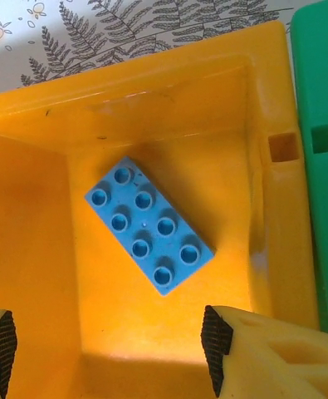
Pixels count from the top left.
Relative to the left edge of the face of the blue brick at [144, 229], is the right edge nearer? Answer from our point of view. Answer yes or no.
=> yes
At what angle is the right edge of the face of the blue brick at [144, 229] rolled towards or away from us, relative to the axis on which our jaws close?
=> 19° towards us
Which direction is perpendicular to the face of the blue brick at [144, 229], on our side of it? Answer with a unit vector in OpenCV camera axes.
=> (-0.16, -0.05, -0.99)
